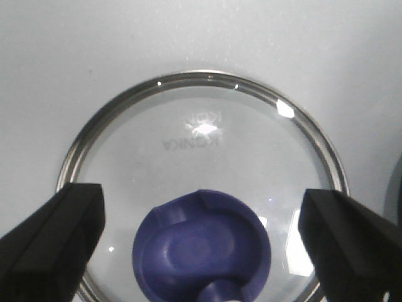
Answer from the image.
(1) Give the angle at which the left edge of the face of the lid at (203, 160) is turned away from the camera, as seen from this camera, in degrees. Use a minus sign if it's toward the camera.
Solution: 1
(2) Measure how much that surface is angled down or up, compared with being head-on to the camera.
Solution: down by 9 degrees
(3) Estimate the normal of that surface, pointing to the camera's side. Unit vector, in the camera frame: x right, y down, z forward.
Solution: x=-0.02, y=0.12, z=-0.99
